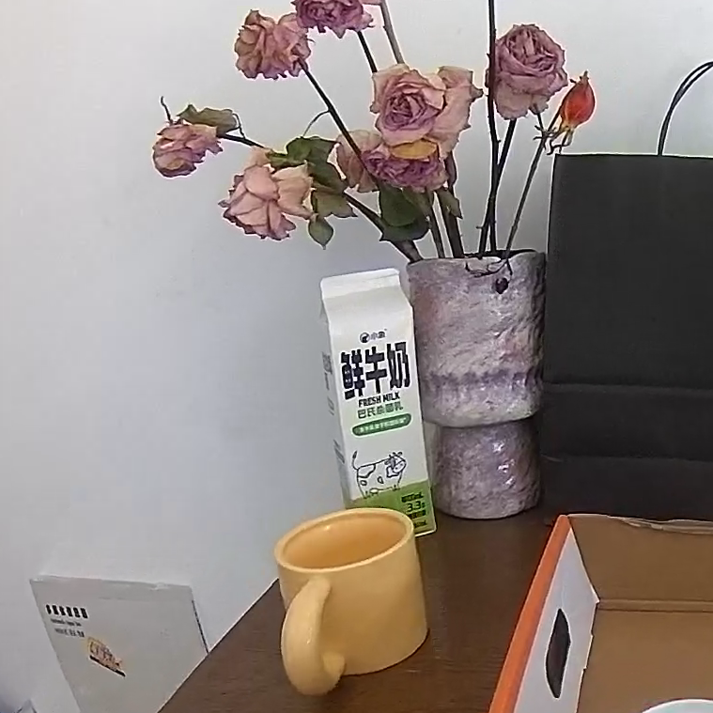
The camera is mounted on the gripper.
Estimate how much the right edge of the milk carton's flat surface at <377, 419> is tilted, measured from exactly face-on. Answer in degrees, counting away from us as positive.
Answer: 12
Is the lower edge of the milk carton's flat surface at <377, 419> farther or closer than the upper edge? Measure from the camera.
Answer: farther
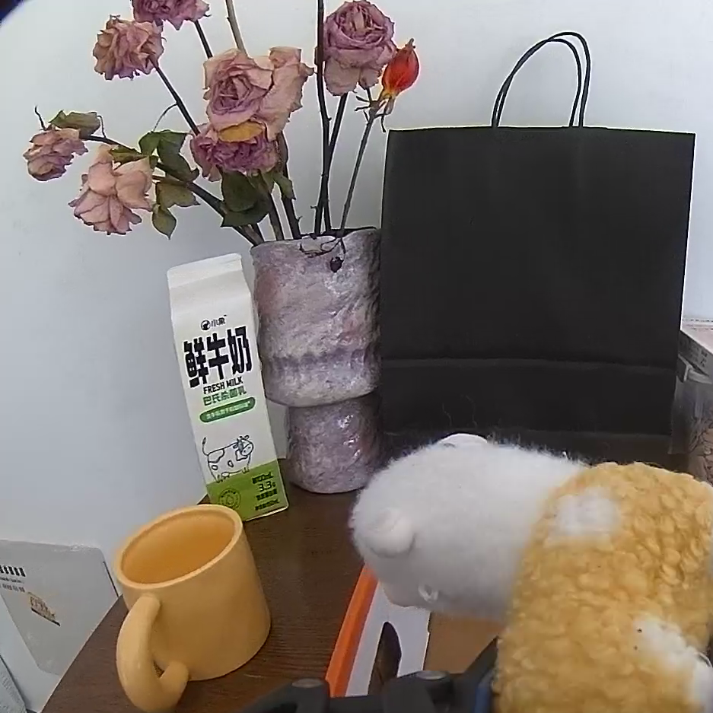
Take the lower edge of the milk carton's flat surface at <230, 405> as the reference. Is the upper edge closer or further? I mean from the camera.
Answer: closer
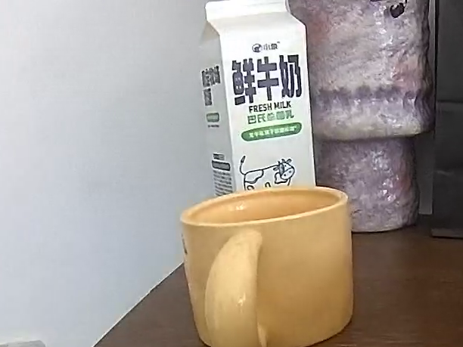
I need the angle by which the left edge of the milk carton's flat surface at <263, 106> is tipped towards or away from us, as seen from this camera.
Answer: towards by 20 deg
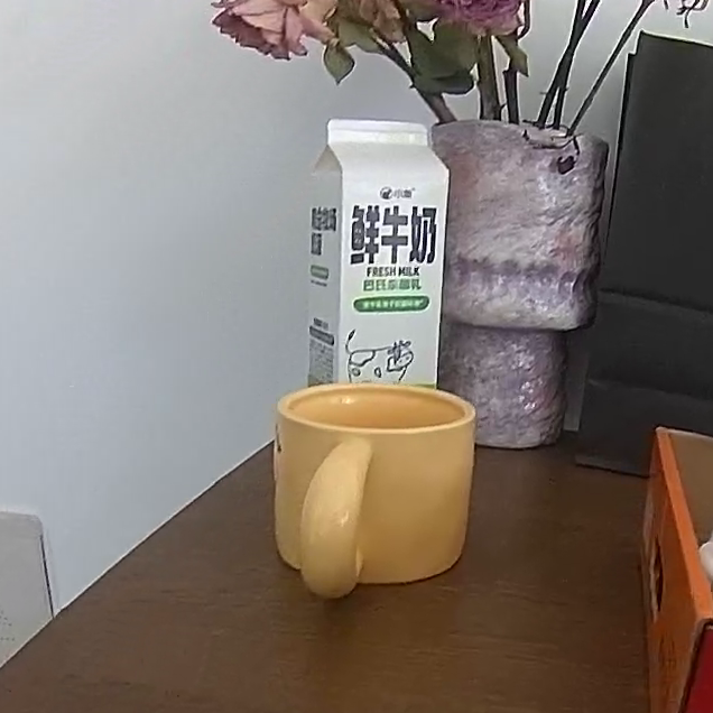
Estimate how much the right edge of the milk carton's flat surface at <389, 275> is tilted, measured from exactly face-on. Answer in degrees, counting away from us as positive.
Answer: 21
